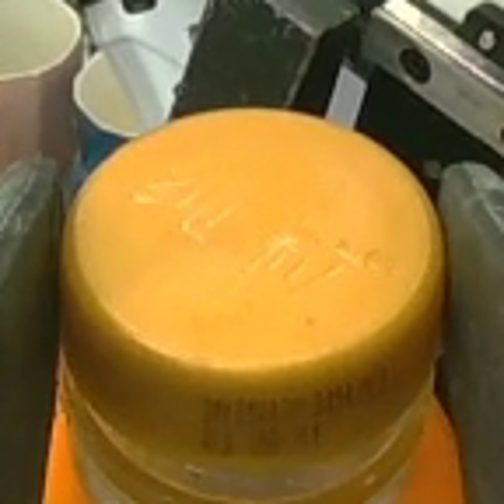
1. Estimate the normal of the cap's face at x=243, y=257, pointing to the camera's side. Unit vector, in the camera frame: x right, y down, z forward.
x=-0.02, y=-0.68, z=-0.73
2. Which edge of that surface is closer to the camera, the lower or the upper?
the lower edge
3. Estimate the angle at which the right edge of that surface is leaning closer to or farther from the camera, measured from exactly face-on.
closer to the camera by 2°
